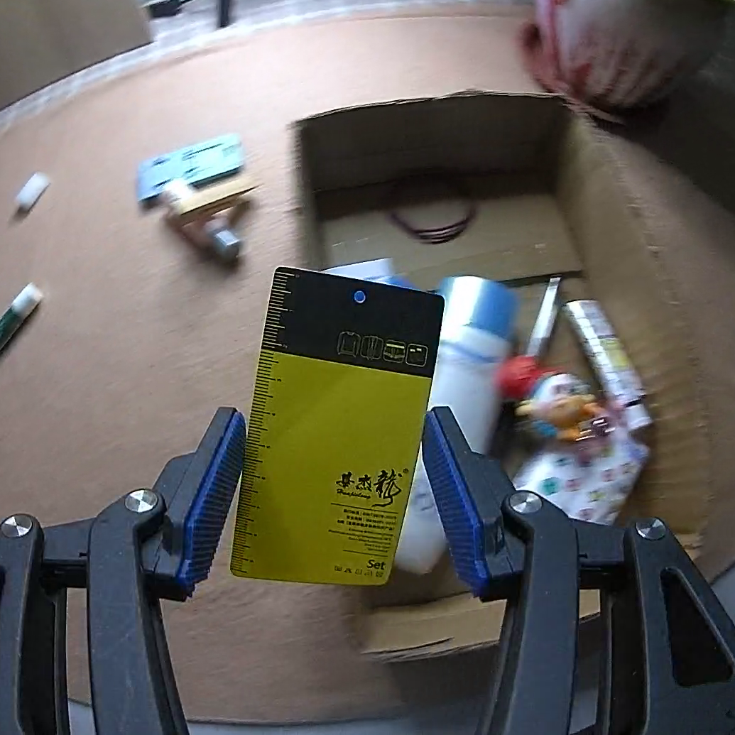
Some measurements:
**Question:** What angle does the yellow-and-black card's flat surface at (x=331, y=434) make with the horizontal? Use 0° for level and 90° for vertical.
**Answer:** 20 degrees

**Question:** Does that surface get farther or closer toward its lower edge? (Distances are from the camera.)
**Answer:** farther

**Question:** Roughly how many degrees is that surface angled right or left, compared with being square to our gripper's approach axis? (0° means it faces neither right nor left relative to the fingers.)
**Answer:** 1 degree right

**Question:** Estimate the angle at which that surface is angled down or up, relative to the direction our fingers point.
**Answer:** 17 degrees up

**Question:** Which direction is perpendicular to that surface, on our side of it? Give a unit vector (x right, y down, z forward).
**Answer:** x=0.09, y=0.09, z=-0.99

